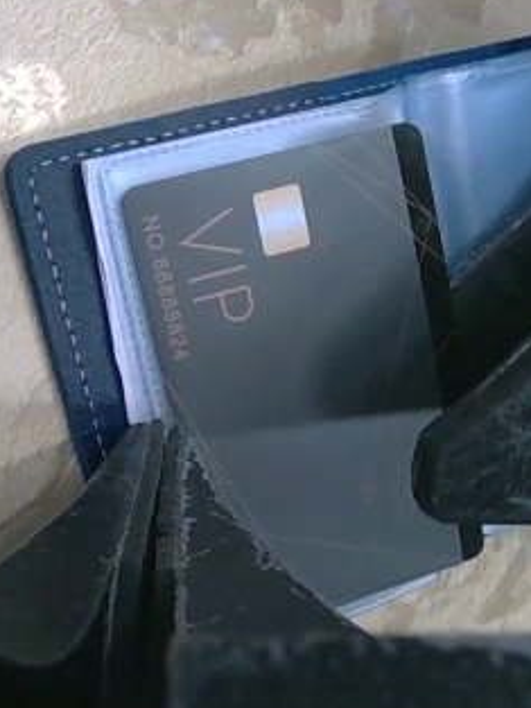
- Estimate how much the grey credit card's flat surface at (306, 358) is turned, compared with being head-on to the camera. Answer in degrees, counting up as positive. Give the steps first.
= Normal (right, down, forward): (0.36, 0.15, -0.92)
Result: -10
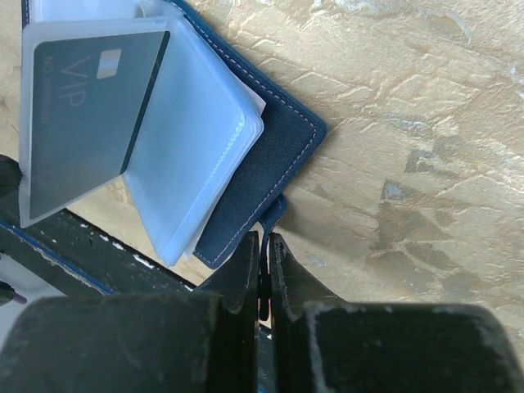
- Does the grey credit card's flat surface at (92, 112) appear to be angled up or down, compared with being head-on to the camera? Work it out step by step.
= Normal (right, down, forward): (0.75, 0.66, -0.11)
Result: down
